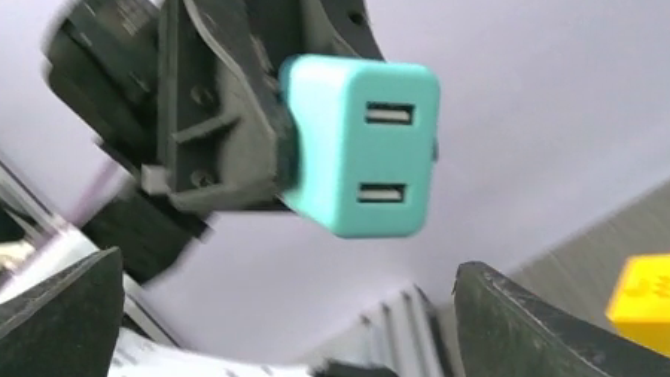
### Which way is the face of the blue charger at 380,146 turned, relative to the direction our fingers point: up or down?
Up

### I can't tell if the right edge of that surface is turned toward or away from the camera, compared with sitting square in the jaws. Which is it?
Away

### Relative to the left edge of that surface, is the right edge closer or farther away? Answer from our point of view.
Farther away

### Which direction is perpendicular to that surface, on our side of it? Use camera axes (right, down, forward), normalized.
x=0.30, y=0.16, z=-0.94

